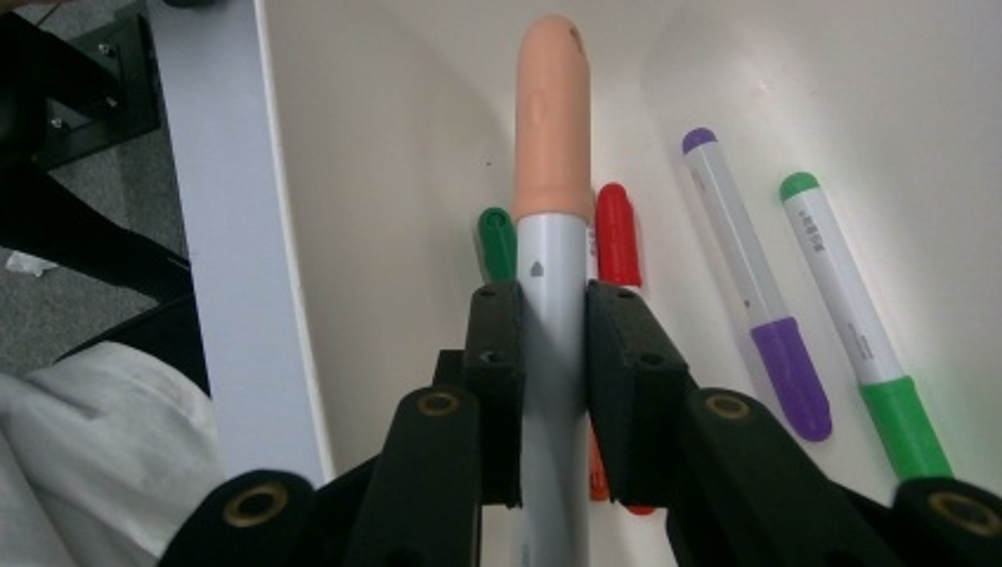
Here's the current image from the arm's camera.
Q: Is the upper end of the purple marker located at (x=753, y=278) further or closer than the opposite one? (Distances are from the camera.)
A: Further
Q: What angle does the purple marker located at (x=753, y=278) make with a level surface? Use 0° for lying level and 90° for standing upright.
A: 3°
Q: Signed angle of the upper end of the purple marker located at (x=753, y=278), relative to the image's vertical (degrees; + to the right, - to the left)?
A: -21
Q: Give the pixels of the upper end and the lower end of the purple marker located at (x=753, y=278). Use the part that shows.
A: (x=695, y=130) and (x=816, y=440)
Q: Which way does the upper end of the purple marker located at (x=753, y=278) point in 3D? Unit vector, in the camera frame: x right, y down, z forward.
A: x=-0.23, y=-0.93, z=0.27
